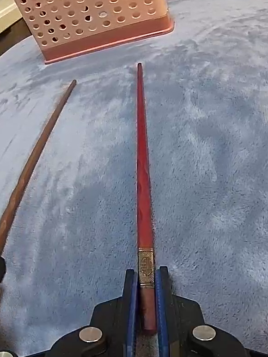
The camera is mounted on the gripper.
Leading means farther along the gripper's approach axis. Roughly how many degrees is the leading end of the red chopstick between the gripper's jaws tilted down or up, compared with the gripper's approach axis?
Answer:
Up by 37°.
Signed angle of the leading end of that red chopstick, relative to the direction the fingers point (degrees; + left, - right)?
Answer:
3
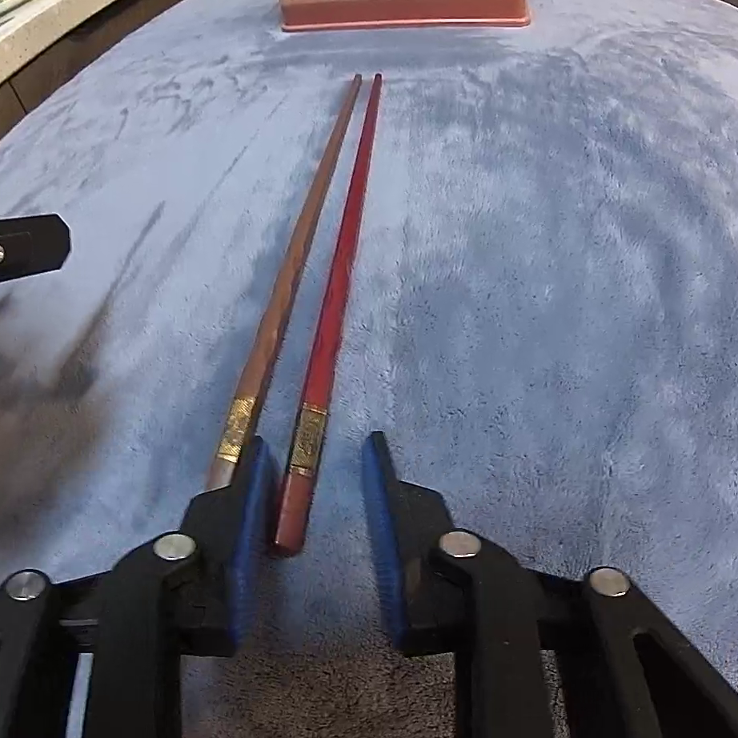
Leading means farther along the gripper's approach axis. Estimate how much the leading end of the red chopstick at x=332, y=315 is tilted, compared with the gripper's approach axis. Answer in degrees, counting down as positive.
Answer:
-40
